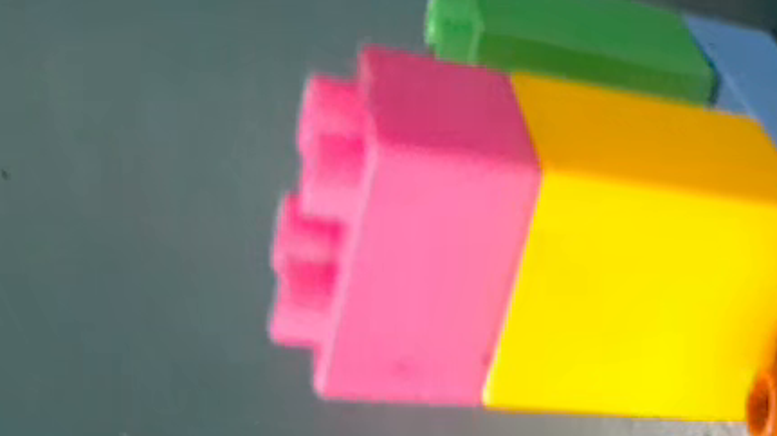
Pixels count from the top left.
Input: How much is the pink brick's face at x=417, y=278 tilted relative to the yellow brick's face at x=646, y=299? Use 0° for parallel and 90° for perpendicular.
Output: 3 degrees
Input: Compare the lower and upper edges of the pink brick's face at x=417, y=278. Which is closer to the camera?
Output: upper
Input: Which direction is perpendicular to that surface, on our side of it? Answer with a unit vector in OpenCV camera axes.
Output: (-0.01, 0.47, -0.88)
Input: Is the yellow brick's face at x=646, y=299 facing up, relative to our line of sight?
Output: no
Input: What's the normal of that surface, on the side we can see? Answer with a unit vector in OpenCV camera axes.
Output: (0.04, 0.46, -0.89)
